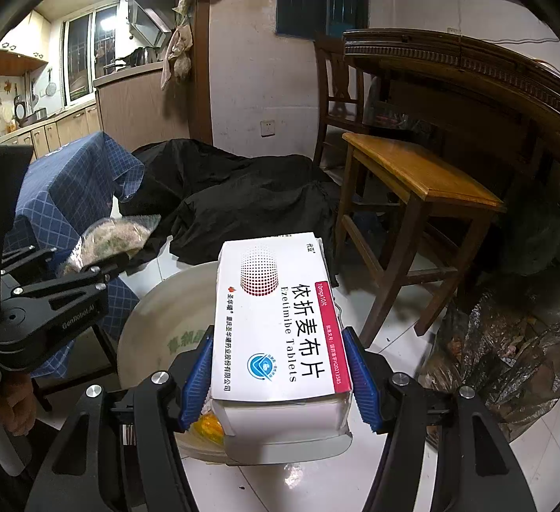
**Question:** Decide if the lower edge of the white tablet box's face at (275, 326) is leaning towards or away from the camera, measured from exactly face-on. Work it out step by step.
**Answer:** Normal (right, down, forward): x=-0.03, y=-0.71, z=-0.70
Result: towards

